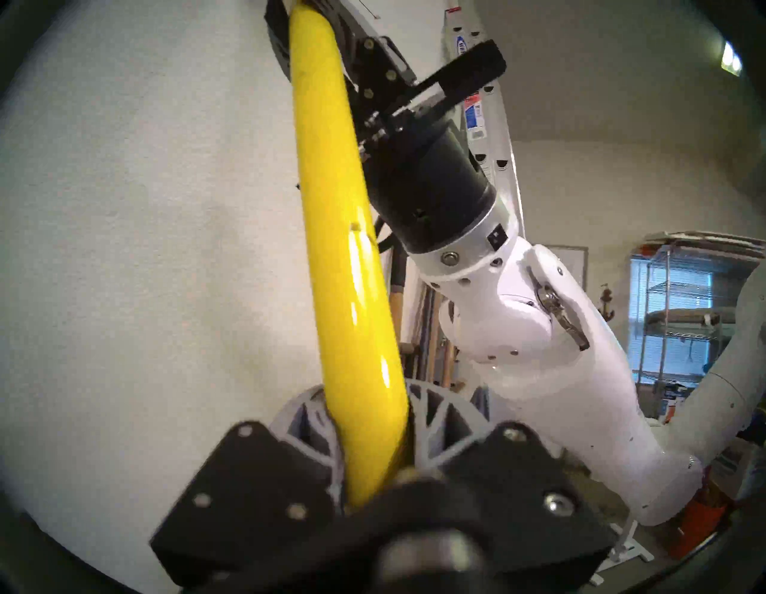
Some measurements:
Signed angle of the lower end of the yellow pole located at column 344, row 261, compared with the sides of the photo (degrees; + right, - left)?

9

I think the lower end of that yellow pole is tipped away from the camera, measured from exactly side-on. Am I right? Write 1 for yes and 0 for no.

0

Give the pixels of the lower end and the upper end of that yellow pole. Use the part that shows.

column 385, row 500 and column 308, row 1

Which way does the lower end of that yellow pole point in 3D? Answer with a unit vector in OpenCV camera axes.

x=0.18, y=0.97, z=-0.17

